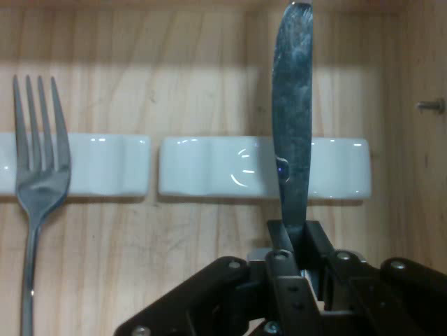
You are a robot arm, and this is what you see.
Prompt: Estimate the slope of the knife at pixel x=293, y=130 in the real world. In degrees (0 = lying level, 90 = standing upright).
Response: 12 degrees

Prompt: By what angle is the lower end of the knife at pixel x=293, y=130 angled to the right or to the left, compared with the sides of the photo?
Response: 0 degrees

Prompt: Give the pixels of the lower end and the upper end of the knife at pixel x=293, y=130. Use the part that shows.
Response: x=294, y=250 and x=293, y=2

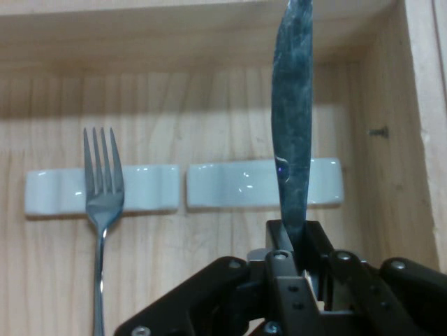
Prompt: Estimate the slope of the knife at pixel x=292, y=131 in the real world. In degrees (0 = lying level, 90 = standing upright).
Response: 25 degrees

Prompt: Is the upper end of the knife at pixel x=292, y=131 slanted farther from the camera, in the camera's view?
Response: No

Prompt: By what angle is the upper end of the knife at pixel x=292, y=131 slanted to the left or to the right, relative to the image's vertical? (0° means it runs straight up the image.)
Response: 0 degrees

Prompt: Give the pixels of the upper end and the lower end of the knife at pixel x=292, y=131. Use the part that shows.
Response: x=292, y=0 and x=293, y=255

